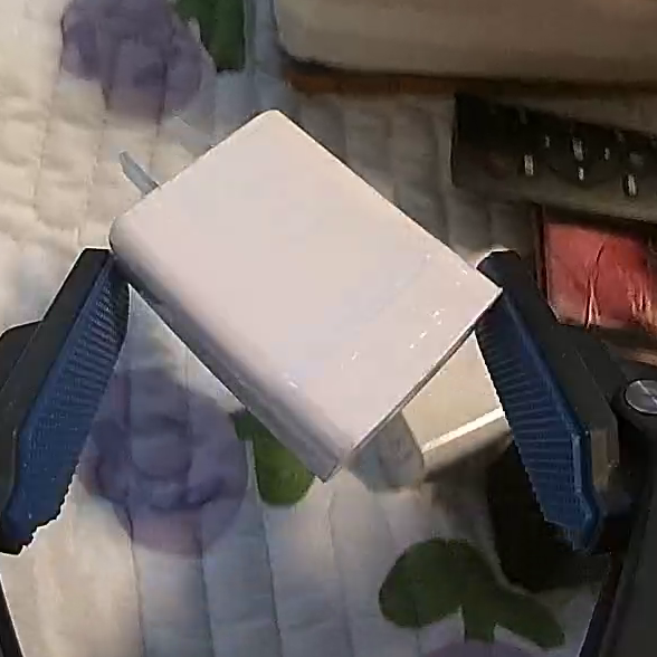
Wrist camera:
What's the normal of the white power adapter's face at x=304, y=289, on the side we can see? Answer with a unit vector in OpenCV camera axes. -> (0.06, -0.36, -0.93)
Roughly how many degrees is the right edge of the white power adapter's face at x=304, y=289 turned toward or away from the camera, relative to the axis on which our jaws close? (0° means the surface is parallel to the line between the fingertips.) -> 1° away.
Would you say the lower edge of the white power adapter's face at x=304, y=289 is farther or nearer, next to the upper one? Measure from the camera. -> Nearer.
